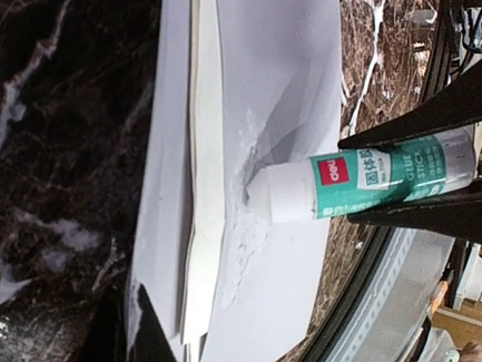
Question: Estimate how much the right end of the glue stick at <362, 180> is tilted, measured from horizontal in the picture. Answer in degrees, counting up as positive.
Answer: 11

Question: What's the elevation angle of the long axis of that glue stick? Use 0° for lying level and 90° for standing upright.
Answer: 48°

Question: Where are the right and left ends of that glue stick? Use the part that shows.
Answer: <475, 153> and <248, 200>

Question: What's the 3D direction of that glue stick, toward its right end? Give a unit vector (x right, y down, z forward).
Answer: x=0.99, y=-0.12, z=-0.06

